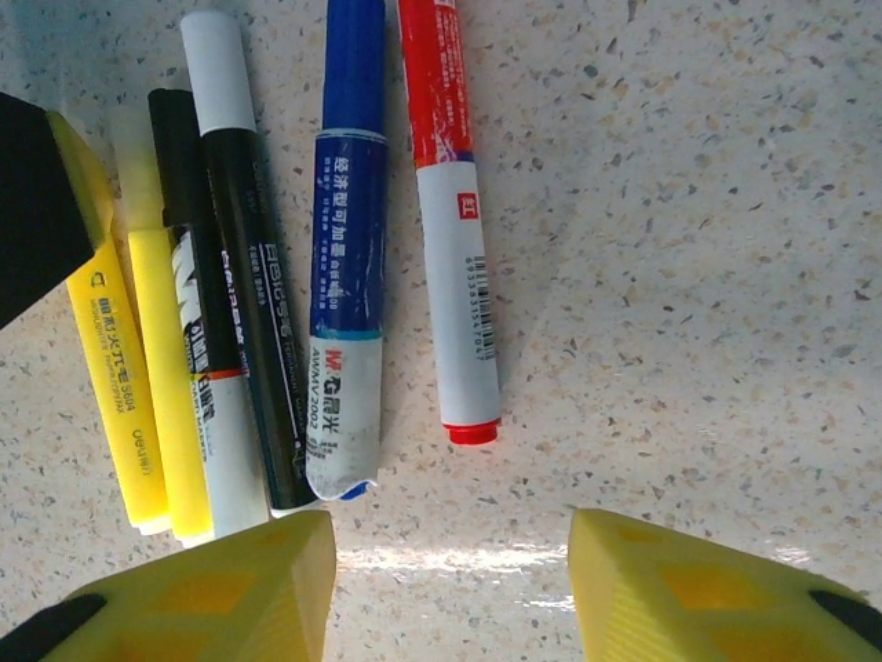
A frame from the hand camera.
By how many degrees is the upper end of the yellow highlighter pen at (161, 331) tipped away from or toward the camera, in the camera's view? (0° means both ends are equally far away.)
1 degree toward
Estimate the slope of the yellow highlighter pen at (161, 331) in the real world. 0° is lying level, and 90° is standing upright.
1 degree
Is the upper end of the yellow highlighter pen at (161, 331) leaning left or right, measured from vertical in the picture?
left
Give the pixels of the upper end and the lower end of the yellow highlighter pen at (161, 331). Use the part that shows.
(128, 106) and (194, 545)
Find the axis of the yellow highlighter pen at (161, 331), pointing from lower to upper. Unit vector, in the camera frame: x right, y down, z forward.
(-0.11, -0.99, -0.07)
